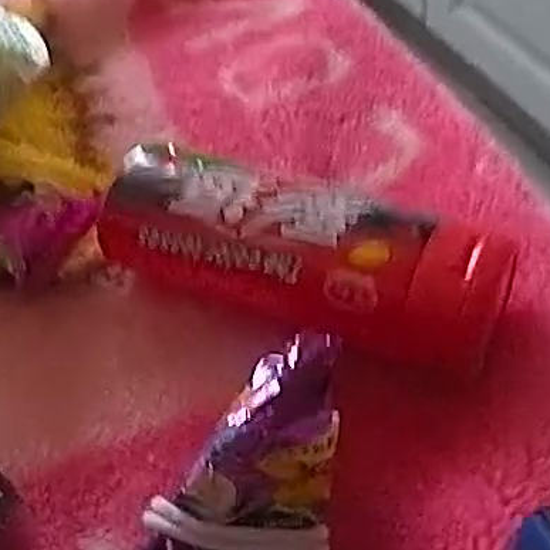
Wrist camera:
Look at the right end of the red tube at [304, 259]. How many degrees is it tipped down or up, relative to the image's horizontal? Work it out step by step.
Ends: right [503, 321]; left [105, 198]
Result: Down by 17 degrees
